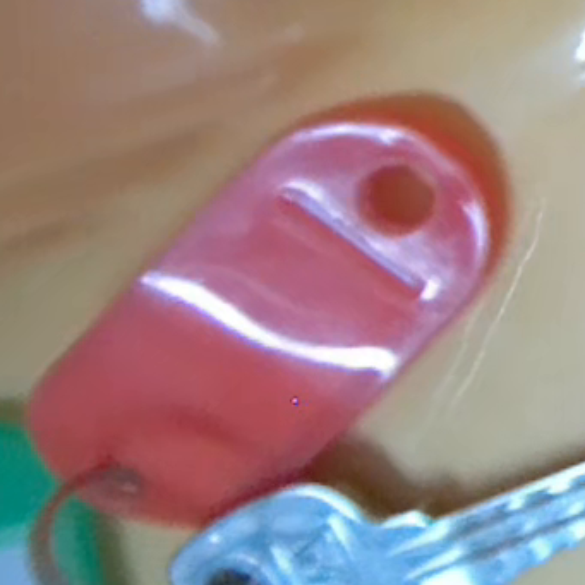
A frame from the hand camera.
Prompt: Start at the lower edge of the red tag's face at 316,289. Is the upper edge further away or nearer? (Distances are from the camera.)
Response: Nearer

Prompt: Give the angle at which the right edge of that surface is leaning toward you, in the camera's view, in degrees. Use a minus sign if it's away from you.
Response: 37

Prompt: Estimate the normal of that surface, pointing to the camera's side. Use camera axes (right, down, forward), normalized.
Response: x=-0.56, y=0.39, z=-0.73

